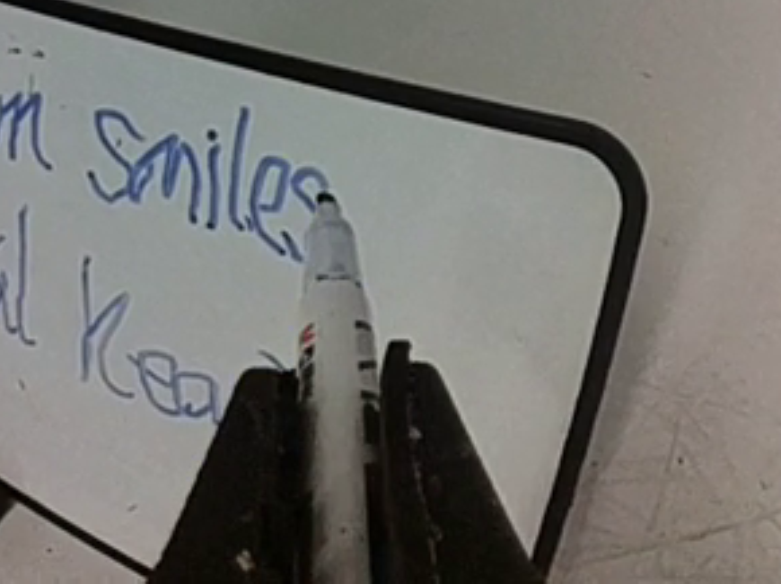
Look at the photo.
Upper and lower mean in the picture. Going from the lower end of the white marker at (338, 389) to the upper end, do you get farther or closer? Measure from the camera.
Farther

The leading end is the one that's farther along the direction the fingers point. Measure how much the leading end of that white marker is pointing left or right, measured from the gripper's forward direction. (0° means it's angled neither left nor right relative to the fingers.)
Left by 1 degree

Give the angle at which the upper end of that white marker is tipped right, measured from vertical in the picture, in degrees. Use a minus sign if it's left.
-2

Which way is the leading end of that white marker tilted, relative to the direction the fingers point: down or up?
Down

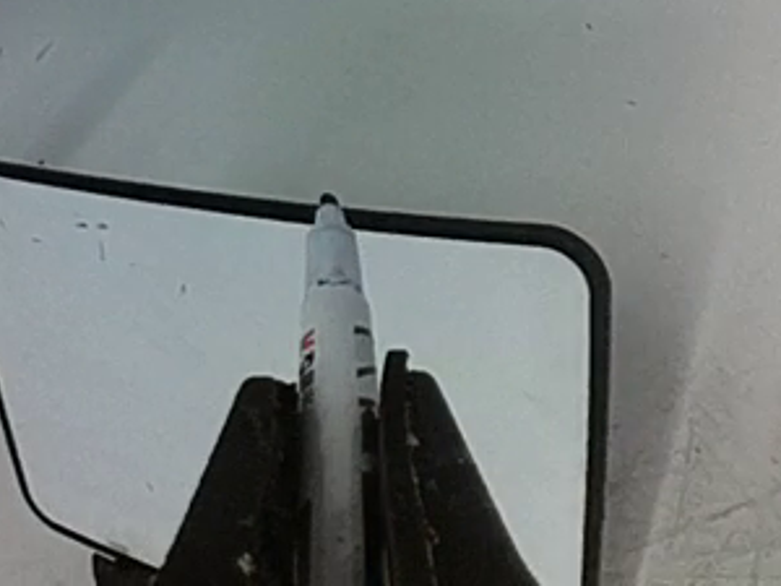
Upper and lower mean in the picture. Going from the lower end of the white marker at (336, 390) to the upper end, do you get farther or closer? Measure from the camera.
Farther

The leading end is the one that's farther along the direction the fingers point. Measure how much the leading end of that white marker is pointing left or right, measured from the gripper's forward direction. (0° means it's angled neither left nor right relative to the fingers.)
Right by 1 degree

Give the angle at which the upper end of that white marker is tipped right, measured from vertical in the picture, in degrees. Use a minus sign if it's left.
1

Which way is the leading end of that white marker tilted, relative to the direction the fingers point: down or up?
Down

